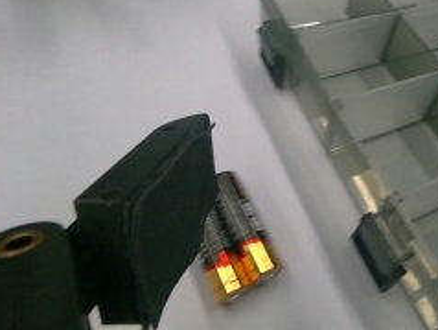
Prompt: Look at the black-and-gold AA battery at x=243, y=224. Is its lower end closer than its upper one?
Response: yes

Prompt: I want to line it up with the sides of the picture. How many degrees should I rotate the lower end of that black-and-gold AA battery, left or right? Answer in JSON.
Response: {"turn": "left", "degrees": 23}

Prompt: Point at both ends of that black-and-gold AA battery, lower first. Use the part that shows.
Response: x=266, y=278 and x=221, y=173

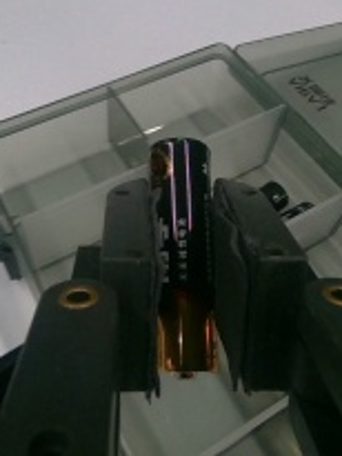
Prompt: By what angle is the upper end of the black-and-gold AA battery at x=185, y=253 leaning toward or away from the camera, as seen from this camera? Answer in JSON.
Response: {"direction": "away", "degrees": 14}

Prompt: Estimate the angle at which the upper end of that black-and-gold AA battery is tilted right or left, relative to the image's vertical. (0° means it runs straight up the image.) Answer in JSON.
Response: {"direction": "left", "degrees": 4}

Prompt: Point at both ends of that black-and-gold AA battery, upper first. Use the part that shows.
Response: x=177, y=138 and x=193, y=374

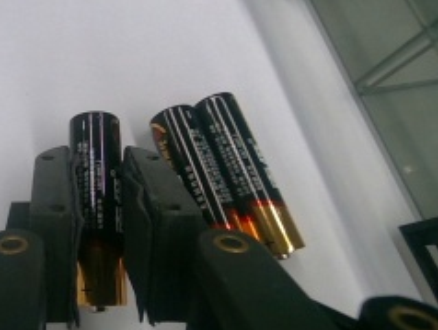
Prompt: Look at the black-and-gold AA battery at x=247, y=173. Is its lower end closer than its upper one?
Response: yes

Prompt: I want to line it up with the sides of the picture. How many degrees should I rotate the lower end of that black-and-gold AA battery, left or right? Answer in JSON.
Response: {"turn": "left", "degrees": 25}

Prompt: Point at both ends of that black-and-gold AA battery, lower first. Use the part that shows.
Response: x=286, y=257 and x=211, y=95

